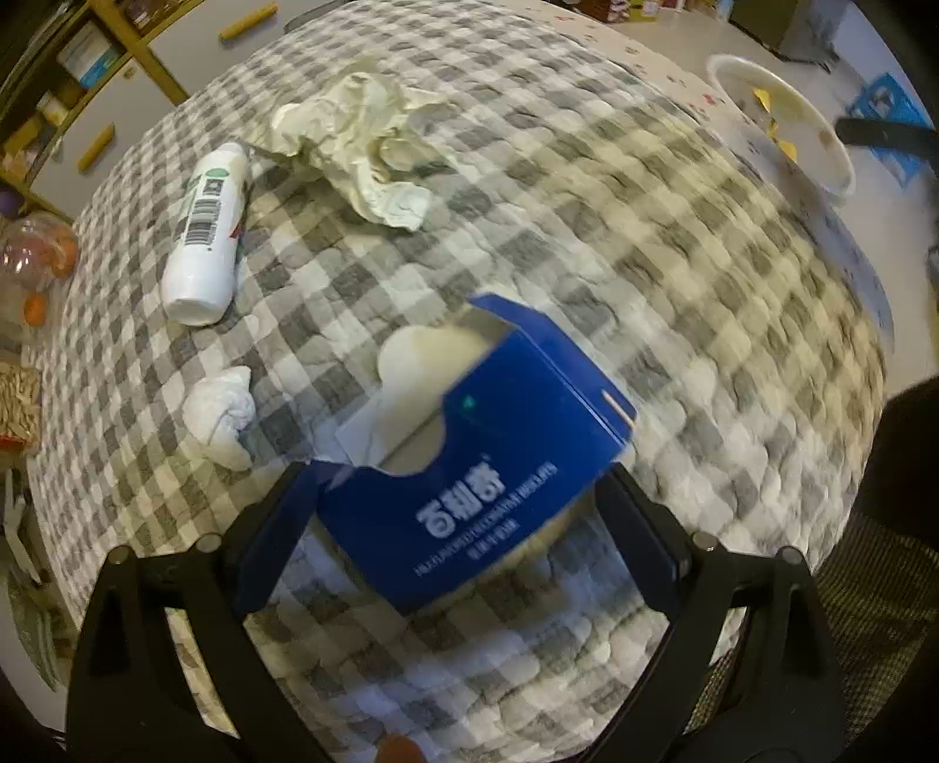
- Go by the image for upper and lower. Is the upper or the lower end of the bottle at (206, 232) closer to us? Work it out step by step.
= Ends: upper (232, 141); lower (192, 326)
Axis, lower to upper (right, down, forward): (-0.14, -0.98, 0.16)
Result: the lower end
